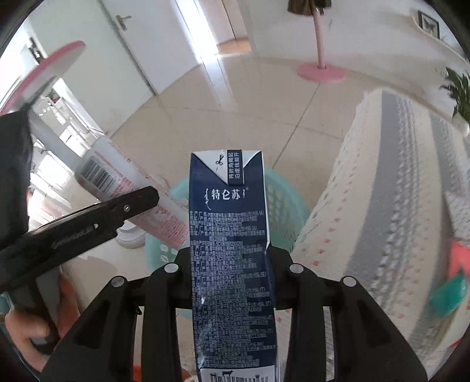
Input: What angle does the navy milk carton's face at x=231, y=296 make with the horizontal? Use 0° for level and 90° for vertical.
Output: 19°
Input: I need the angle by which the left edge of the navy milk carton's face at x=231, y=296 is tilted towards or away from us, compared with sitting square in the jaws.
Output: 3° towards
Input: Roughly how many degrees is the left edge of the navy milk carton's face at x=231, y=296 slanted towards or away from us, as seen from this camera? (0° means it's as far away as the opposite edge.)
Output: 2° towards
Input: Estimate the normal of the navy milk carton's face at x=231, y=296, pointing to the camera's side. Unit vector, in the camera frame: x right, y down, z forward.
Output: [0.06, -0.44, -0.90]
